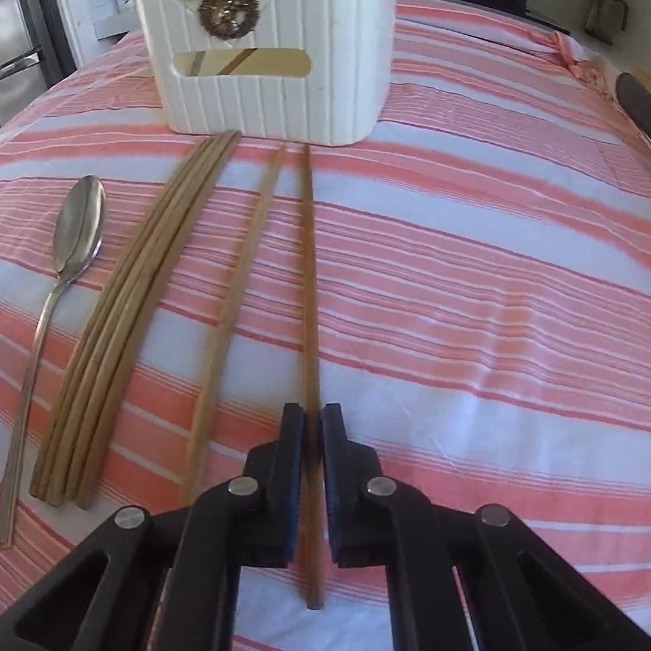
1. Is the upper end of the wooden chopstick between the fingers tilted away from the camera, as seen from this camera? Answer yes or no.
Yes
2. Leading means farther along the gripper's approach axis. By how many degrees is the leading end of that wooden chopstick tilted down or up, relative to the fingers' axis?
Up by 43°
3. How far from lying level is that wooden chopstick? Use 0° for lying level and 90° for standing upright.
0°
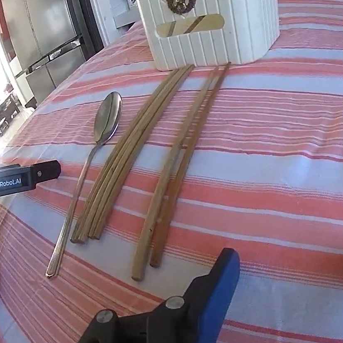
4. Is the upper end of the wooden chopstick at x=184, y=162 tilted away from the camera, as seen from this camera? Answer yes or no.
Yes
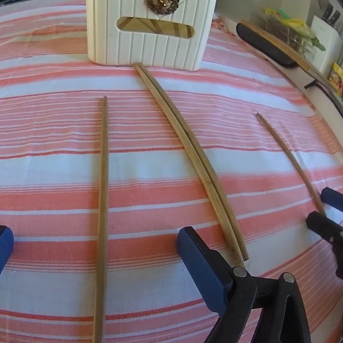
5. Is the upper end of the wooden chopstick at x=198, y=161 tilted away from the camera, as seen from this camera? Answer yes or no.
Yes
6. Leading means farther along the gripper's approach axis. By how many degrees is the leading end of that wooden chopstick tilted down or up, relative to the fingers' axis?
Up by 41°
